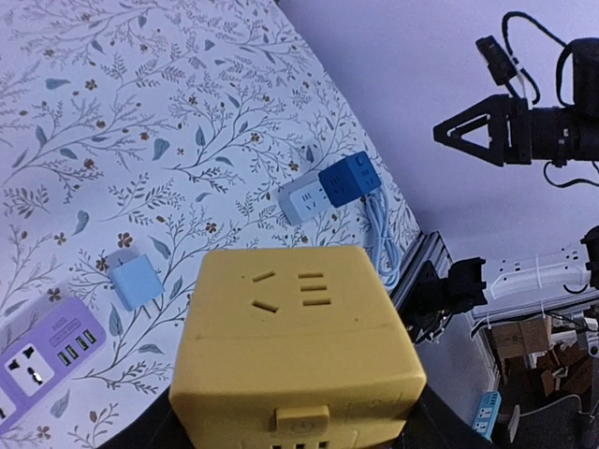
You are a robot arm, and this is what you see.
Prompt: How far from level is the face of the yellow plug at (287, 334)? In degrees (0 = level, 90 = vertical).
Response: 53°

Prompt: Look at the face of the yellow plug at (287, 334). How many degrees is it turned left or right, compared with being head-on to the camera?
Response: 2° left

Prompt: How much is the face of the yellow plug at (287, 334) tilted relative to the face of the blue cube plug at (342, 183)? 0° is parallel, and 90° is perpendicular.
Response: 89°

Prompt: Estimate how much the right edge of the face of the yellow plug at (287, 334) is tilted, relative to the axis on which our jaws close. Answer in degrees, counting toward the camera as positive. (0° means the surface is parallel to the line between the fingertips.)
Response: 0

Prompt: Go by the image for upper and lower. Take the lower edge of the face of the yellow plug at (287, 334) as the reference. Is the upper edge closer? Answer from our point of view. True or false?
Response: False

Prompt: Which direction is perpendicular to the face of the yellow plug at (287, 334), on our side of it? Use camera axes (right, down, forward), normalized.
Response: (0.00, -0.88, -0.48)

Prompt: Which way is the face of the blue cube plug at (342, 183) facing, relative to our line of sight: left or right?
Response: Left

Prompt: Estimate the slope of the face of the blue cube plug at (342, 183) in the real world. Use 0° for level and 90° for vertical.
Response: 88°

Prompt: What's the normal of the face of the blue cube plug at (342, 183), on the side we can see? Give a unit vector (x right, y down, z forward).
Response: (-0.57, 0.41, -0.71)

